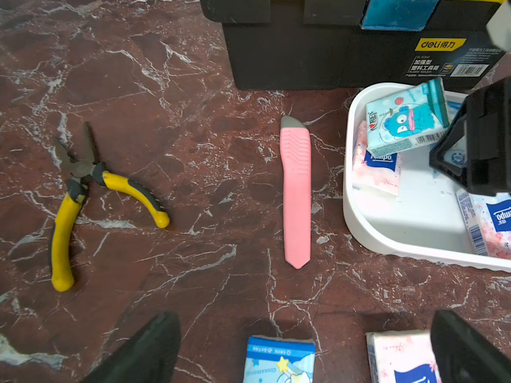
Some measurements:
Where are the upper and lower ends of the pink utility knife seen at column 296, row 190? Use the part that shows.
column 294, row 115 and column 299, row 269
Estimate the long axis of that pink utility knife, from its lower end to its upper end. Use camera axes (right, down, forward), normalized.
x=0.02, y=-0.95, z=0.32
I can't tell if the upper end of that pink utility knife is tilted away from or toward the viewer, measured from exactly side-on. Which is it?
away
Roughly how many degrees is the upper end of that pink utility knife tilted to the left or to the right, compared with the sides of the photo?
2 degrees left
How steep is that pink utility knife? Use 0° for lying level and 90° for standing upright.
4 degrees
